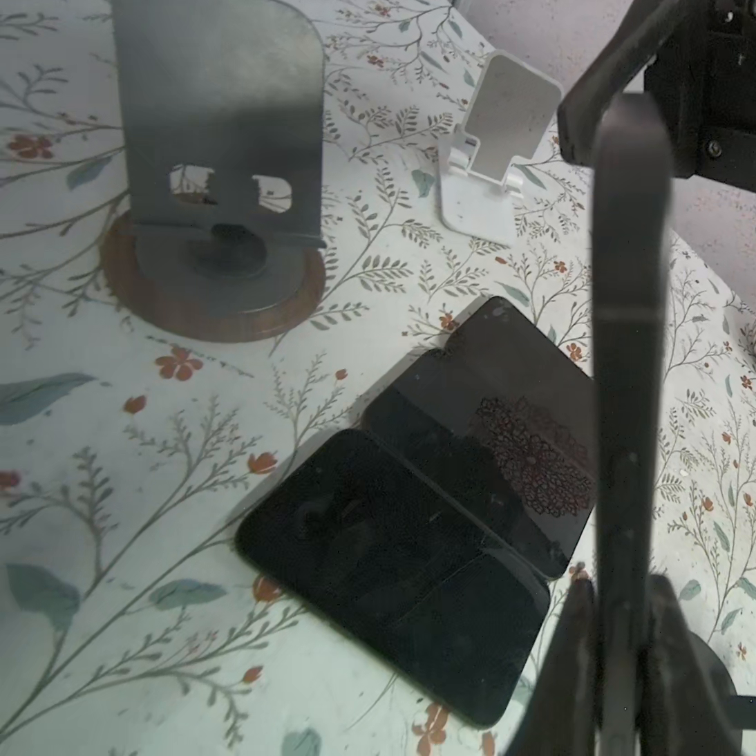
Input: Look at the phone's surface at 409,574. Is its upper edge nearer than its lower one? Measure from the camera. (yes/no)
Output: No.
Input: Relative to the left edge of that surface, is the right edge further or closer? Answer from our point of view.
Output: Further.
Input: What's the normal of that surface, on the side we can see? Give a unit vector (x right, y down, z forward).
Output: x=0.25, y=-0.47, z=-0.85
